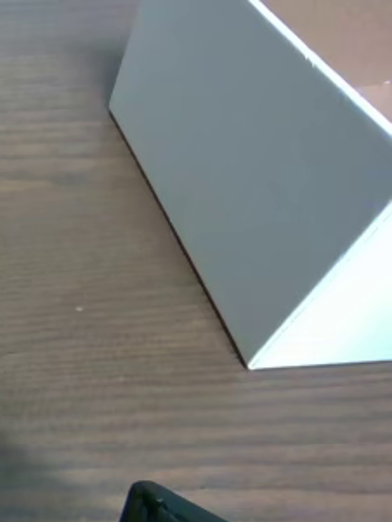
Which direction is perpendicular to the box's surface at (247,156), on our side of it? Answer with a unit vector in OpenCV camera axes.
x=-0.87, y=0.07, z=-0.48

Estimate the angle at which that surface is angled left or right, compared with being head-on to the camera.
58 deg left

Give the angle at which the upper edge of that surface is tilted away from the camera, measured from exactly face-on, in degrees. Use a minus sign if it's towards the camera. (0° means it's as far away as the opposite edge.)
-3

